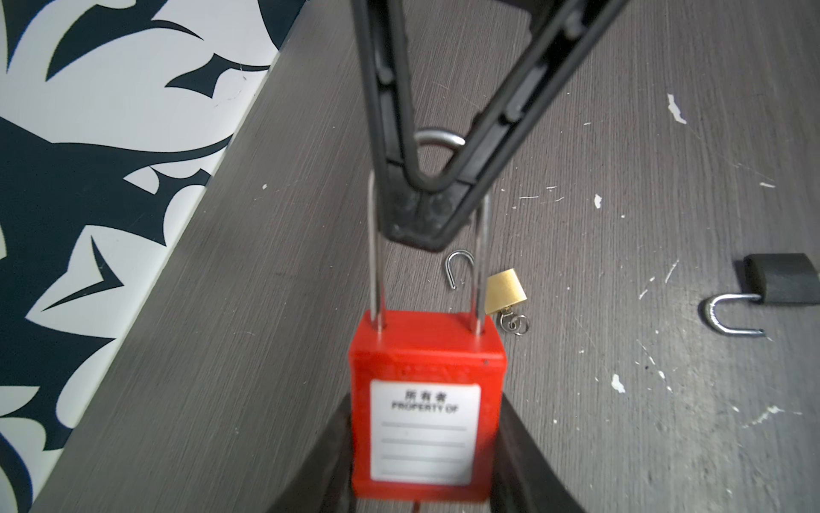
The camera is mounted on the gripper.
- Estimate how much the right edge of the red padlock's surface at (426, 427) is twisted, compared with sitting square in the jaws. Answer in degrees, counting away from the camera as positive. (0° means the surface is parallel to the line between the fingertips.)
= -4
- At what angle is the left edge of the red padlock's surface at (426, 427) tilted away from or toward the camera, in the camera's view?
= Away by 3°
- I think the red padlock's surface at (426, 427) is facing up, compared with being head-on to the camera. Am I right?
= Nope
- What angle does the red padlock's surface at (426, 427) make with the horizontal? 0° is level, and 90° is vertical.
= 36°
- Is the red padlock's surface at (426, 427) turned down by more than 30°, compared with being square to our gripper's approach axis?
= Nope
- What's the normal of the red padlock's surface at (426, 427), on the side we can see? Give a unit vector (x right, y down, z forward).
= (-0.09, 0.21, -0.97)
